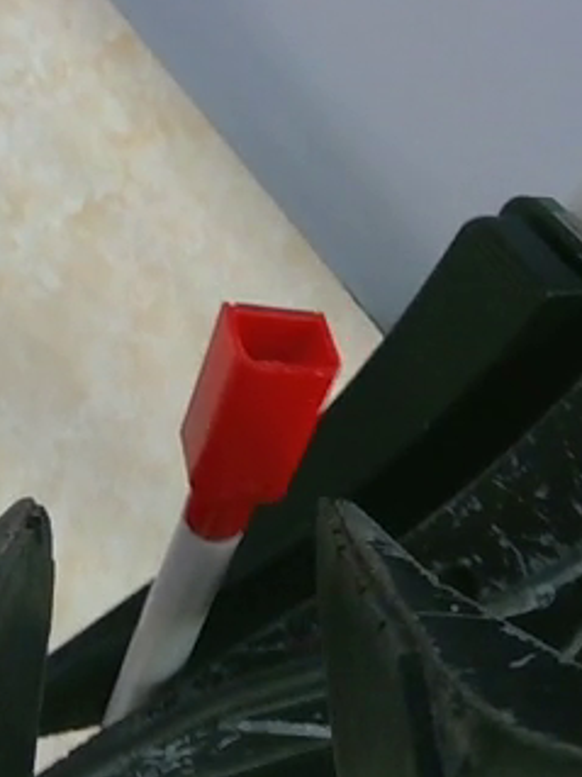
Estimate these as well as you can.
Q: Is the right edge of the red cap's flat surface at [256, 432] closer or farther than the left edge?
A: Farther
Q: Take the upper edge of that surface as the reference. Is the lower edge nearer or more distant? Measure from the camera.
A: More distant
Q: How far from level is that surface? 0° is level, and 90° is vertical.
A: 68 degrees
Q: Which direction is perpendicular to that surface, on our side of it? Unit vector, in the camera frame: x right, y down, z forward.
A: [0.20, 0.66, -0.72]
